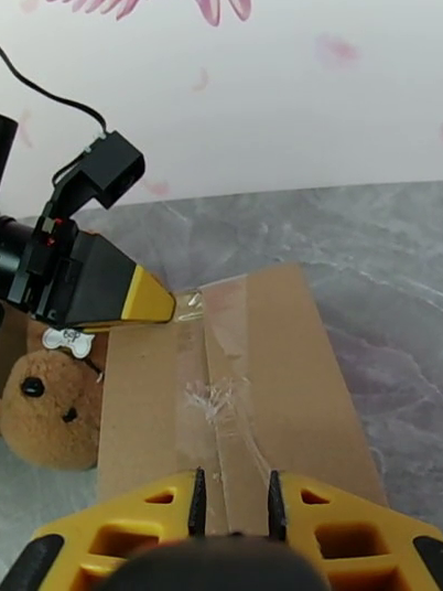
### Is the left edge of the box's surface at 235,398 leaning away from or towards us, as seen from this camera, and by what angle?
away from us by 16 degrees

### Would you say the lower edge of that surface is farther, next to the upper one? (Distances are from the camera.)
no

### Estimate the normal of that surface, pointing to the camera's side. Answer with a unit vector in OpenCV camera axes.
[-0.23, -0.77, -0.60]

